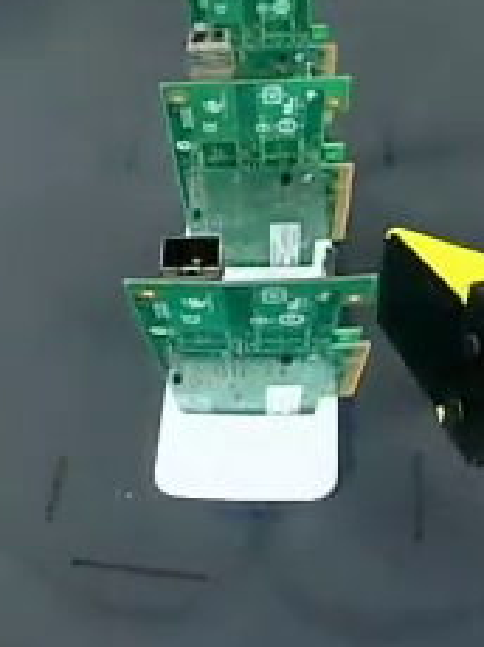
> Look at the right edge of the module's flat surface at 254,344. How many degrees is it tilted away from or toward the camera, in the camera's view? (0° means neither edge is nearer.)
toward the camera by 3°
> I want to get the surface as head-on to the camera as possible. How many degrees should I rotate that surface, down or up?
turn it up by 67°
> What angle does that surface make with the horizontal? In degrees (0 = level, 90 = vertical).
90°
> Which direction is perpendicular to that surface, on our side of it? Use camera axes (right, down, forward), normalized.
[-0.03, 0.90, -0.43]
